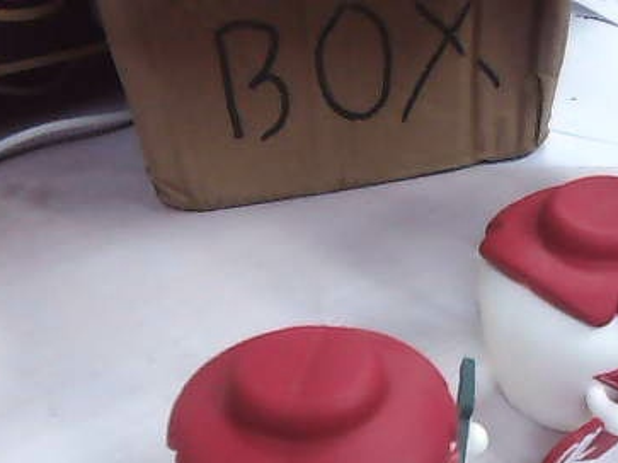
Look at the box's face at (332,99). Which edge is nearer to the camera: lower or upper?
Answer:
The upper edge
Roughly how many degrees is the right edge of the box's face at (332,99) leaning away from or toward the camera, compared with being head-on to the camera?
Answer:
Away from the camera by 14°
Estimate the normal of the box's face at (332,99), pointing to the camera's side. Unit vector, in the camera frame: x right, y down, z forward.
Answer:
(0.20, 0.48, -0.85)
